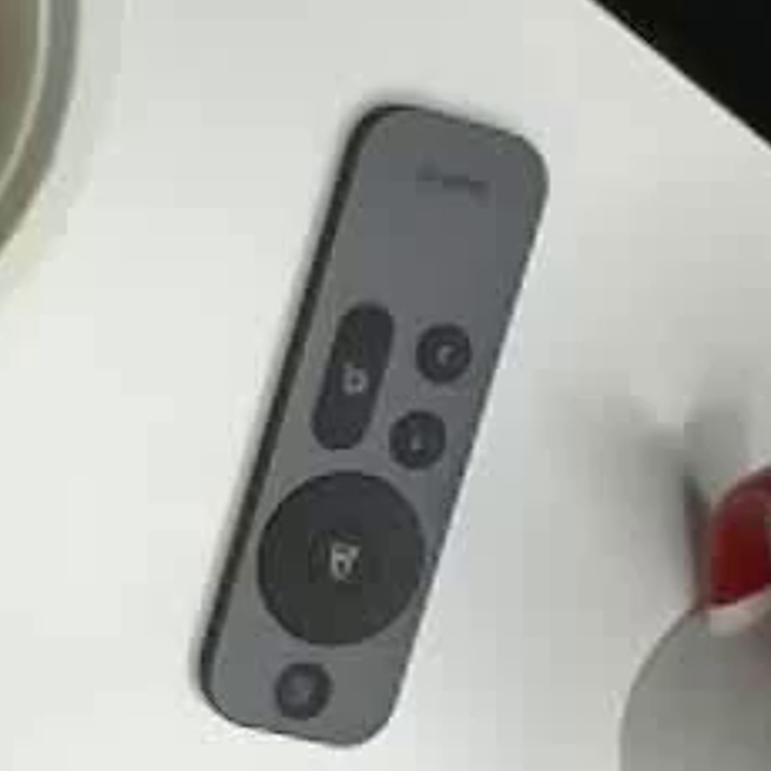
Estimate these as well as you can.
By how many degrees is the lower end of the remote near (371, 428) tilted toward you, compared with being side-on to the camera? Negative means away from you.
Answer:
-4
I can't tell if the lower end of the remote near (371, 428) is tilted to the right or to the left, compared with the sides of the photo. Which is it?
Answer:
Left
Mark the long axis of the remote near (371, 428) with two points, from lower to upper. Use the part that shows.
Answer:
(287, 741) and (456, 110)
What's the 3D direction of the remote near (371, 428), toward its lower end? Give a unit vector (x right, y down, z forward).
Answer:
x=-0.25, y=0.97, z=0.06
